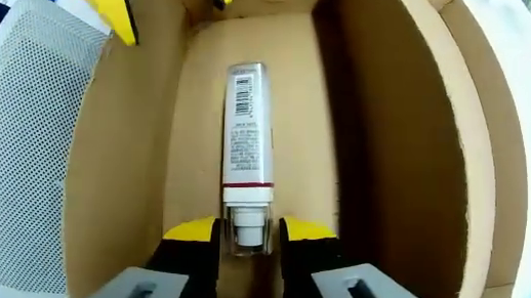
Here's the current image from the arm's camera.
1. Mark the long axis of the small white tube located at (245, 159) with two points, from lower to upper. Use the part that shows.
(246, 254) and (244, 63)
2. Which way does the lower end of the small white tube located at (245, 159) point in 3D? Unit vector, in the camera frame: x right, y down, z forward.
(0.04, 0.97, -0.25)
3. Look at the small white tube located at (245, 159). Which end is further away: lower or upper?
upper
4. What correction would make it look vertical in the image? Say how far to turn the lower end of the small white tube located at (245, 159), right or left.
turn it 1° left
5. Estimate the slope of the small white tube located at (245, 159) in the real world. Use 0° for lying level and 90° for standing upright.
0°
